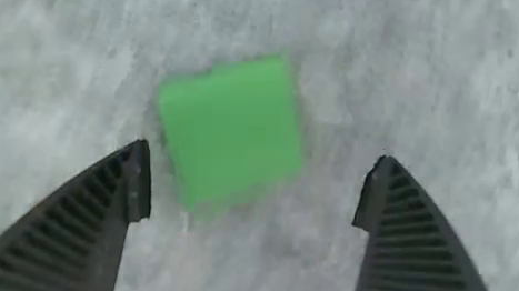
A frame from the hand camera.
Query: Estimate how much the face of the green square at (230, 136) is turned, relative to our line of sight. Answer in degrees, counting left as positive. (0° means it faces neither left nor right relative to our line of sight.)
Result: -17
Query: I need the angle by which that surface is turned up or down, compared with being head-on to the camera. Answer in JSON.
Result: {"direction": "down", "degrees": 15}
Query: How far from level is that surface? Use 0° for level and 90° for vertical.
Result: 2°
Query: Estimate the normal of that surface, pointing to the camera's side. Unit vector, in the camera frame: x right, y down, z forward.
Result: (0.34, 0.27, -0.90)
